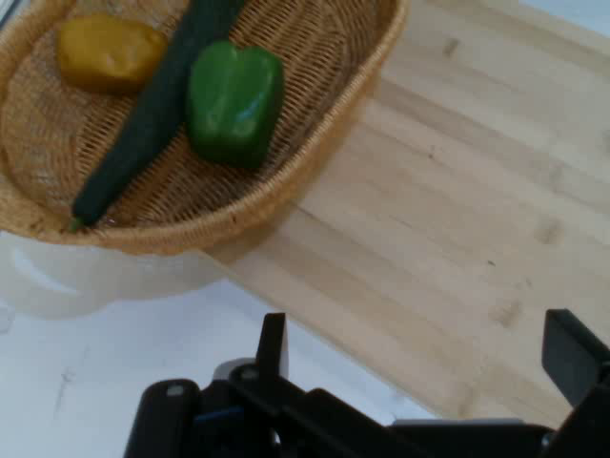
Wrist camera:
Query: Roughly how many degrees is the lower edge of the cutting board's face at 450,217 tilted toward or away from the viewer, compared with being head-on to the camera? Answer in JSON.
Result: {"direction": "toward", "degrees": 25}
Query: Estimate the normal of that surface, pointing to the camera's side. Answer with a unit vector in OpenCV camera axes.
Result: x=-0.07, y=-0.41, z=-0.91
